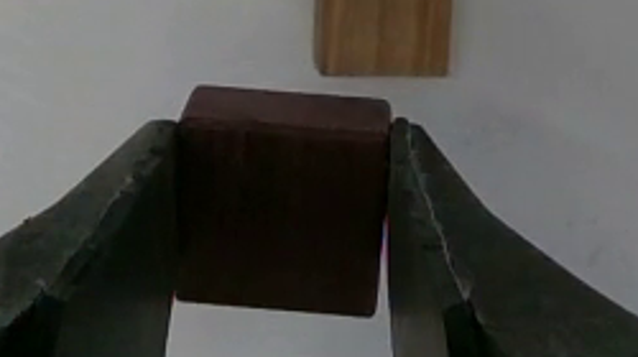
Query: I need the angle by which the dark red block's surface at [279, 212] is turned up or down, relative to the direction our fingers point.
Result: 34 degrees up
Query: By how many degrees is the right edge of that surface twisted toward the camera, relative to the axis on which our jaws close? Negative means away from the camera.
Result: 3
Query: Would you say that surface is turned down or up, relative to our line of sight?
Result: down
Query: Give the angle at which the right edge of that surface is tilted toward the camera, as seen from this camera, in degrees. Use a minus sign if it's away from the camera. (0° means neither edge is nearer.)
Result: 7
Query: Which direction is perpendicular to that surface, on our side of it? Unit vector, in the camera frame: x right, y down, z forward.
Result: [-0.07, 0.42, -0.91]
